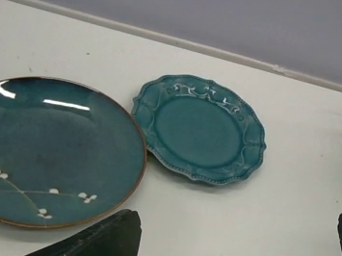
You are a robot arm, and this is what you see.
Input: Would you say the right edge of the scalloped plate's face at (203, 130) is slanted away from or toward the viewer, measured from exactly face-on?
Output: Away.
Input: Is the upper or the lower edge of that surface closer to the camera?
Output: Lower.
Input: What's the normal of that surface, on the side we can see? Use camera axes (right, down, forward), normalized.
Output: (0.25, -0.63, -0.74)
